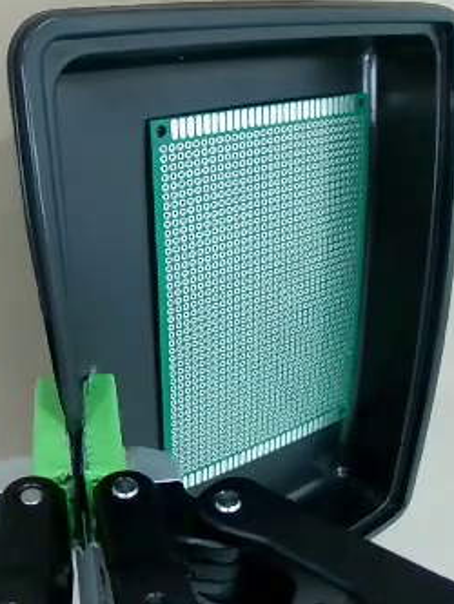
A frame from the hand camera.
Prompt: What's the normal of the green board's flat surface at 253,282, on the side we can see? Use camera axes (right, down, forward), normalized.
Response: [0.51, 0.37, -0.77]

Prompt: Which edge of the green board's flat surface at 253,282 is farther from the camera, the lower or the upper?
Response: the lower edge

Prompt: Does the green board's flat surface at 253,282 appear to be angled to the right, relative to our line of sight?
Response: yes

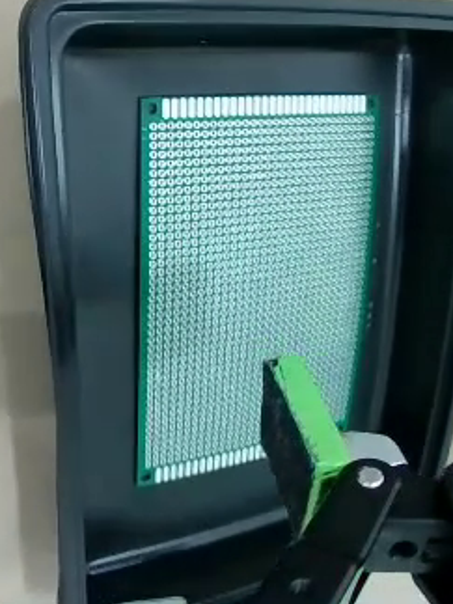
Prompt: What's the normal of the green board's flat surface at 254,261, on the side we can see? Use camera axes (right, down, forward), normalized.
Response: [0.47, 0.32, -0.82]

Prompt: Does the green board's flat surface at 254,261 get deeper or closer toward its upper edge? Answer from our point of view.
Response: closer

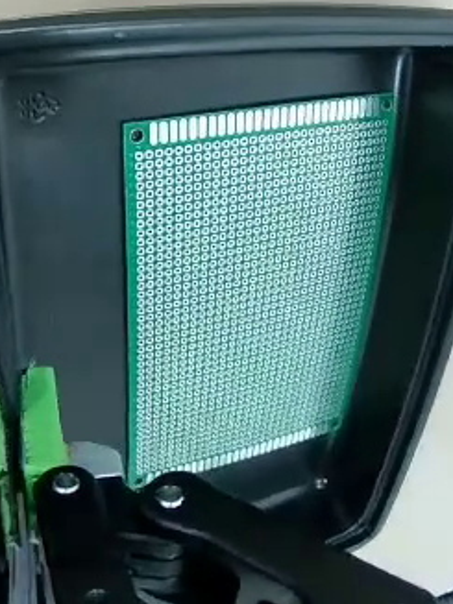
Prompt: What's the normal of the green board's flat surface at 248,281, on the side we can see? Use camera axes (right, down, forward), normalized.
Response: [0.40, 0.52, -0.76]

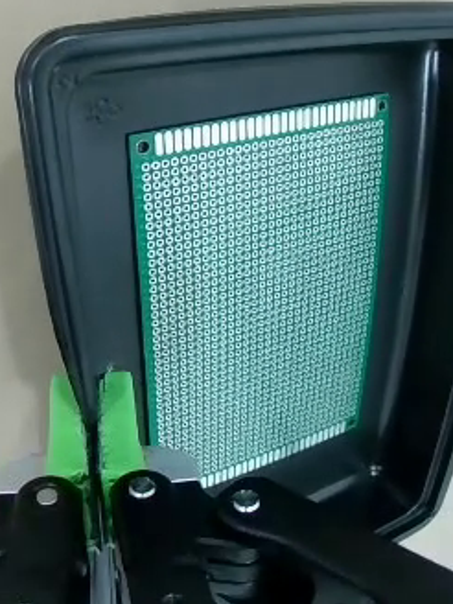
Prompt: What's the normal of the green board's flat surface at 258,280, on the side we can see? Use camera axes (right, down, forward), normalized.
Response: [0.43, 0.47, -0.77]

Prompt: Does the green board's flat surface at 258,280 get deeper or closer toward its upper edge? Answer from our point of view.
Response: closer

